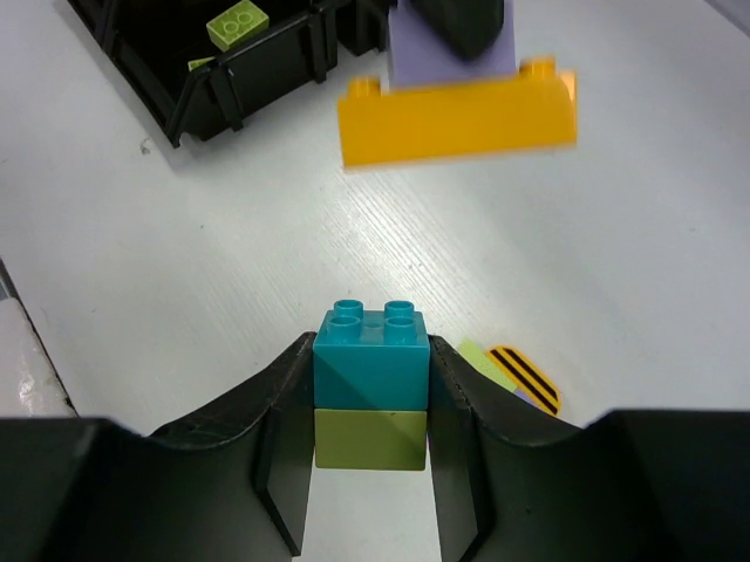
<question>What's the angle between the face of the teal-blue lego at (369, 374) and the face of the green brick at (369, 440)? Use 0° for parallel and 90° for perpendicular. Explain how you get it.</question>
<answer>Normal (right, down, forward): [-0.03, 0.25, -0.97]
Other normal: [-0.02, 0.28, -0.96]
Result: 2 degrees.</answer>
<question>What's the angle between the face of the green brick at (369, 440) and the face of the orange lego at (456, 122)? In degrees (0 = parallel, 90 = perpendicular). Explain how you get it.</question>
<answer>Normal (right, down, forward): [-0.02, 0.28, -0.96]
Other normal: [-0.03, 0.25, -0.97]
Result: 1 degree.</answer>
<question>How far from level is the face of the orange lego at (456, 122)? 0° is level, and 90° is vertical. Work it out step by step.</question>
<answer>Normal (right, down, forward): [-0.03, 0.25, -0.97]
Up: [0.04, -0.33, -0.94]
Result: 34 degrees.</answer>
